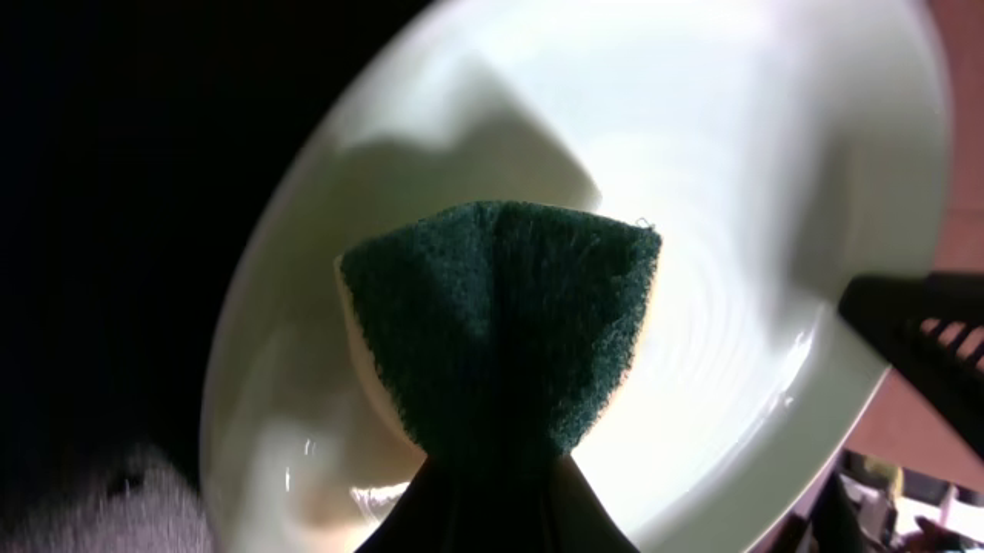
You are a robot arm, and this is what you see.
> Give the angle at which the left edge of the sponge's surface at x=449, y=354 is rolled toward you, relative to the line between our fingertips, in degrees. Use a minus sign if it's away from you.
-1
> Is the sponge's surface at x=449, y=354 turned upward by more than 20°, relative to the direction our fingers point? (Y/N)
Y
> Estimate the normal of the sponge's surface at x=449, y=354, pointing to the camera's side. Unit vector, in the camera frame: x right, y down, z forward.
(-0.02, -0.12, -0.99)
